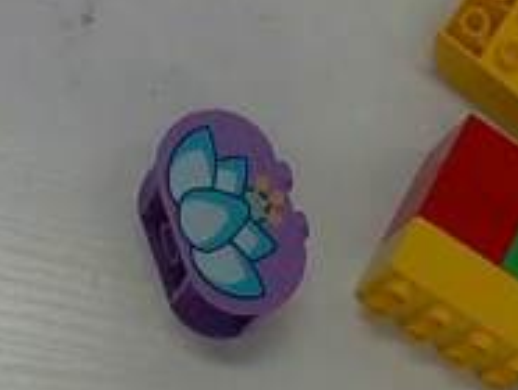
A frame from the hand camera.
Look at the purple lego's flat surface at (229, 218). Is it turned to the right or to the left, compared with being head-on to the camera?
Right
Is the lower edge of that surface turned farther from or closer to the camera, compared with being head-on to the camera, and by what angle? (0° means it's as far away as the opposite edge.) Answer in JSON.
{"direction": "closer", "degrees": 19}
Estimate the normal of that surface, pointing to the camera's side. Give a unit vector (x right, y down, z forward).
x=0.30, y=-0.32, z=-0.90
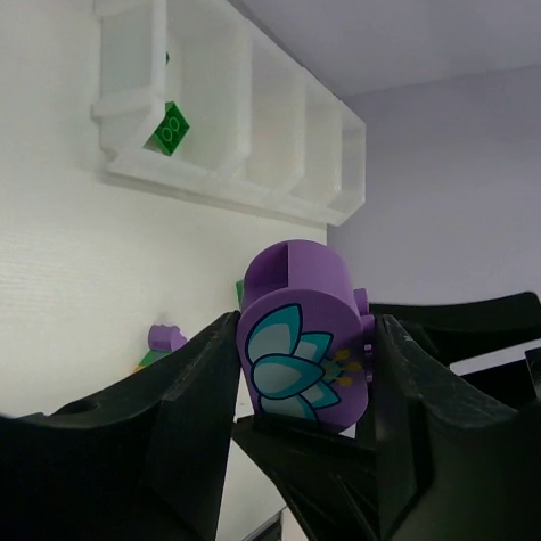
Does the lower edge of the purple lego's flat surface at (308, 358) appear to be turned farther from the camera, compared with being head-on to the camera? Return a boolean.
True
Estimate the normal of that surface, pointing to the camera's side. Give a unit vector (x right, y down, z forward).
x=-0.07, y=0.43, z=-0.90
